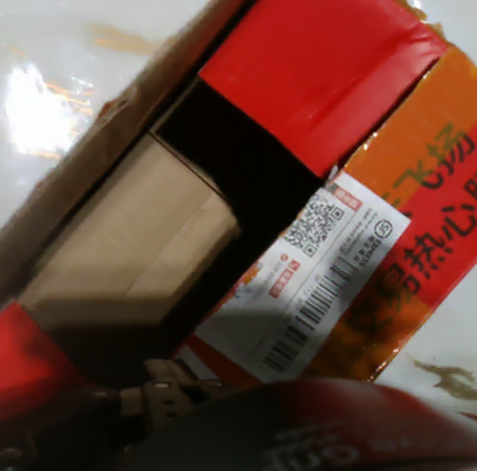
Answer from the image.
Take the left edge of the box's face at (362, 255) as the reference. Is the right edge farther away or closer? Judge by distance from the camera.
farther away
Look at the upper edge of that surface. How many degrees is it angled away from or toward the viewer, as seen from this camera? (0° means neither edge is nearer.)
10 degrees toward
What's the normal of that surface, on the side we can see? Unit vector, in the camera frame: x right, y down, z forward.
x=0.38, y=0.12, z=-0.92
